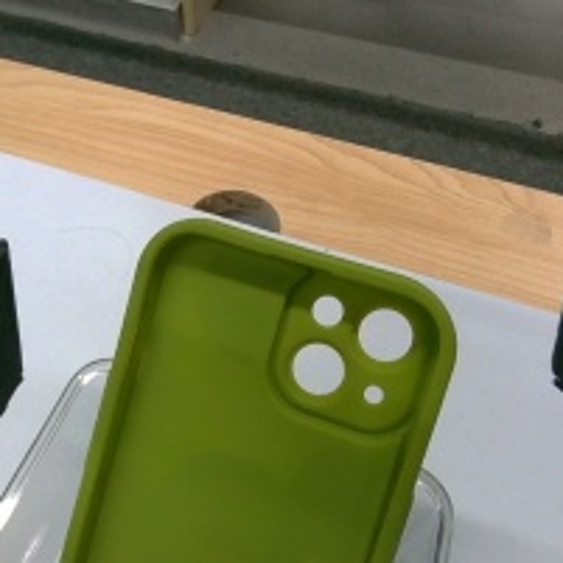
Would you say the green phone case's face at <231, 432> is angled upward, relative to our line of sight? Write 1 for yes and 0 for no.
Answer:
0
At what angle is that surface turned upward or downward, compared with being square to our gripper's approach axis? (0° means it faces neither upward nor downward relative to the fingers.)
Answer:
18 degrees up.
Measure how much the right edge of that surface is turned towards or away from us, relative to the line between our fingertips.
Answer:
11 degrees towards.
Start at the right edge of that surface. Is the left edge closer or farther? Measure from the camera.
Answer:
Farther.
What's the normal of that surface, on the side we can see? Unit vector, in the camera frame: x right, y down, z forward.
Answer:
x=-0.10, y=0.09, z=-0.99
